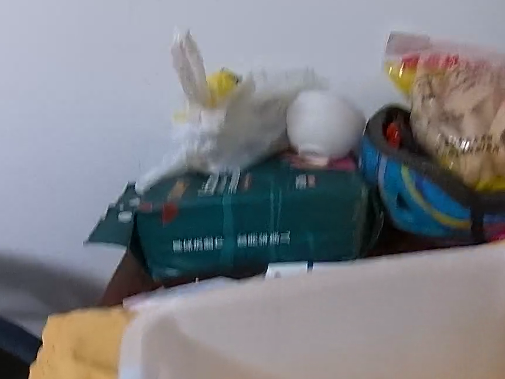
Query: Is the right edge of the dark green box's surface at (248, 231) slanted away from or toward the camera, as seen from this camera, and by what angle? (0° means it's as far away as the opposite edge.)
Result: 5° toward
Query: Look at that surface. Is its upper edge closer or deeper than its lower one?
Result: Closer
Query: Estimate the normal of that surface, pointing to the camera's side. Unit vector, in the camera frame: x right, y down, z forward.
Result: x=-0.08, y=0.23, z=-0.97
